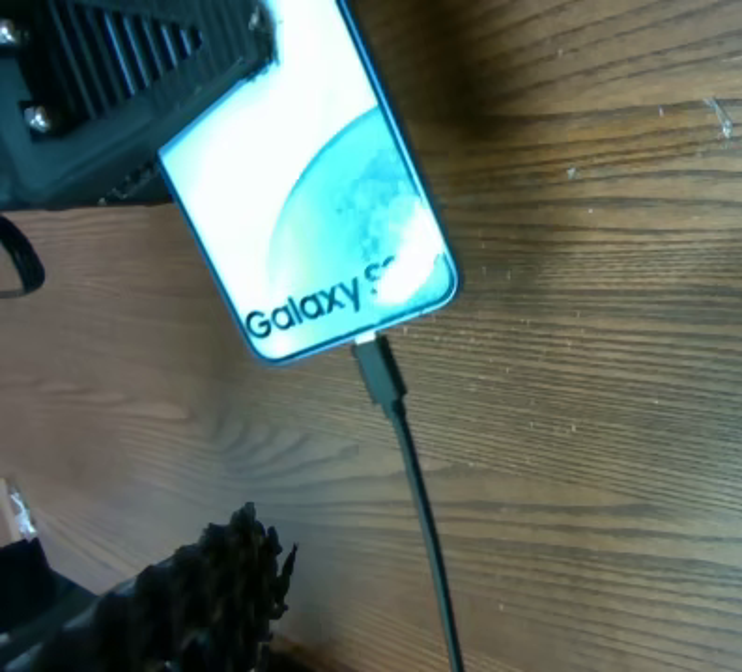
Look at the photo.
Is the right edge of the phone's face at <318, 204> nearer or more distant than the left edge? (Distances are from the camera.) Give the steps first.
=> Normal (right, down, forward): x=-0.43, y=0.28, z=-0.86
Result: nearer
